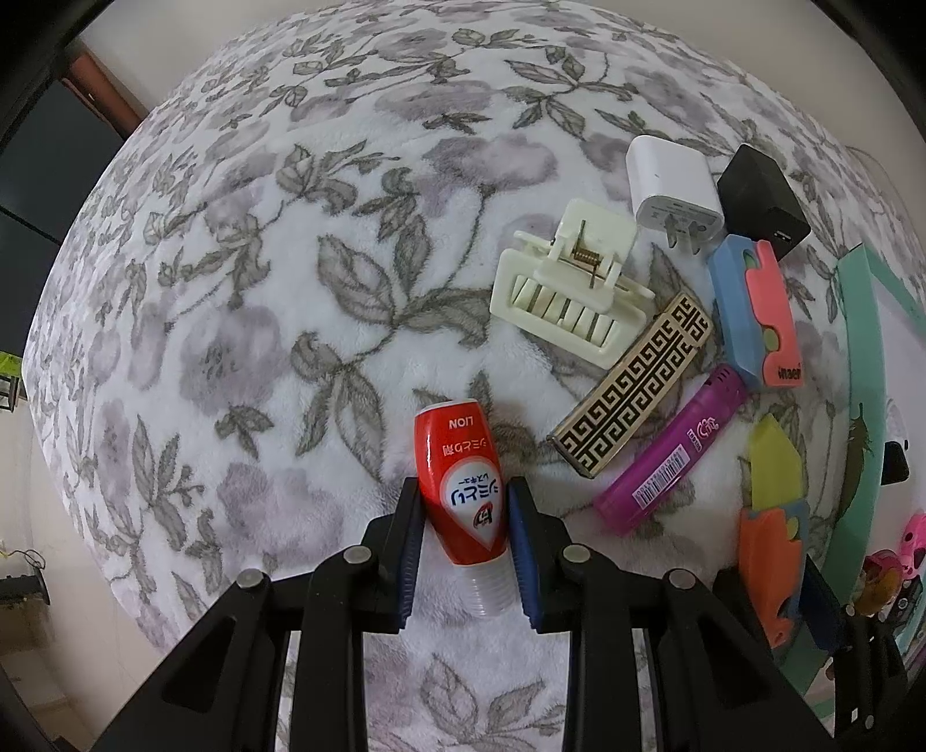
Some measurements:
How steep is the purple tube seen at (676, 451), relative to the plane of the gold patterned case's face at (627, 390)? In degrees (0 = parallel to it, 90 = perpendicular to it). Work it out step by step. Ends: lower (606, 523); upper (737, 373)
Axis, upper to lower (right, down, forward): [-0.76, 0.65, -0.07]
Other normal: [-0.09, -0.20, -0.98]
Result: 0 deg
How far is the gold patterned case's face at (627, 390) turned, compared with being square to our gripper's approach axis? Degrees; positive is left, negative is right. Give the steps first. Normal (right, down, forward): [-0.09, -0.20, -0.98]
Fingers: [-0.02, -0.21, 0.98]
Result: 7
